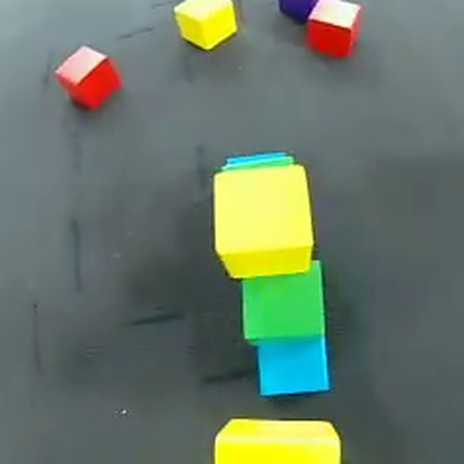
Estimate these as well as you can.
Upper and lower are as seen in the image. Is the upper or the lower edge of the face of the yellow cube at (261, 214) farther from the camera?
Upper

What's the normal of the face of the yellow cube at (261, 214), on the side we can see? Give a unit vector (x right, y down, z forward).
[-0.15, -0.37, -0.92]

